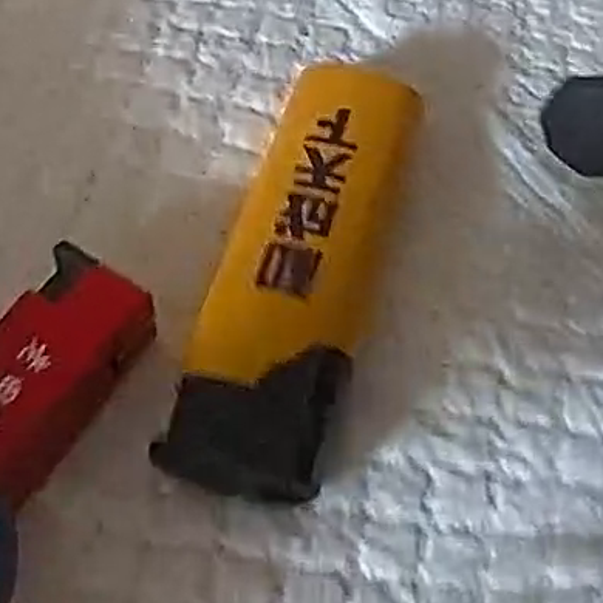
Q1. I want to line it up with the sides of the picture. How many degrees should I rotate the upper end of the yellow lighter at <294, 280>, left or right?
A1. turn it 16 deg left

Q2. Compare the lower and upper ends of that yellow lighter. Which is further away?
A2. the upper end

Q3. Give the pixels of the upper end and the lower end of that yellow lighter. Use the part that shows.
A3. <358, 66> and <232, 496>

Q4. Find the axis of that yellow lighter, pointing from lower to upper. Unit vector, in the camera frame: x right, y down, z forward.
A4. x=0.23, y=-0.82, z=0.52

